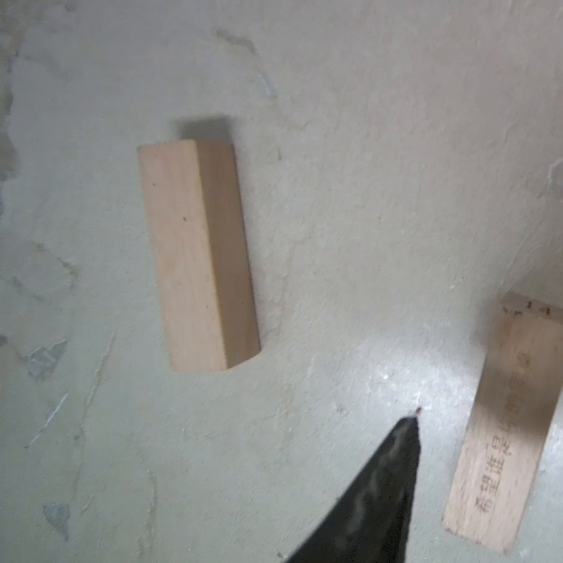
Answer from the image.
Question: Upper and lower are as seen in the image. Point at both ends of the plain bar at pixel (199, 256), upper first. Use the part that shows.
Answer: (183, 137) and (214, 372)

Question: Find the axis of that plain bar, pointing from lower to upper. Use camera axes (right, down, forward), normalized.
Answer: (-0.13, -0.98, -0.14)

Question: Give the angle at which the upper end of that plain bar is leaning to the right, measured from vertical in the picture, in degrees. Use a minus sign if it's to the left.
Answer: -8

